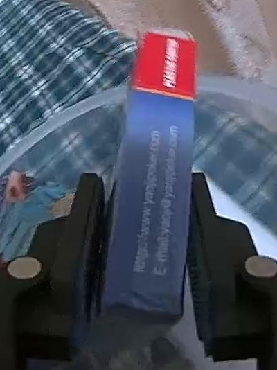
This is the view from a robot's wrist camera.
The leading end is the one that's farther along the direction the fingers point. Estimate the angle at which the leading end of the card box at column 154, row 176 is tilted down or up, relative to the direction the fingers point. 36 degrees up
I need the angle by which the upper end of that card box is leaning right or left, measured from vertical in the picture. 5 degrees right
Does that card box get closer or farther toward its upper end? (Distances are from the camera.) Farther
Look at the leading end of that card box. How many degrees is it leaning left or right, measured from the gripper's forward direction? 7 degrees right
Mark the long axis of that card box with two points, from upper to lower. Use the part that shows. column 166, row 32 and column 140, row 320
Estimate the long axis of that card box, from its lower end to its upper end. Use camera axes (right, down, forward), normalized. (0.10, -0.90, 0.42)
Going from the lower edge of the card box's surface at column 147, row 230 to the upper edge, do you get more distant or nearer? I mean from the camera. More distant
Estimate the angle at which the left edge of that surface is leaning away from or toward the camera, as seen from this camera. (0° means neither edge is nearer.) 6 degrees toward the camera
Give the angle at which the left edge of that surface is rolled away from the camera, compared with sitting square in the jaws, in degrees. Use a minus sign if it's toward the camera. -4
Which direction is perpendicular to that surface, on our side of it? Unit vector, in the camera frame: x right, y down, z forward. (0.08, -0.38, -0.92)
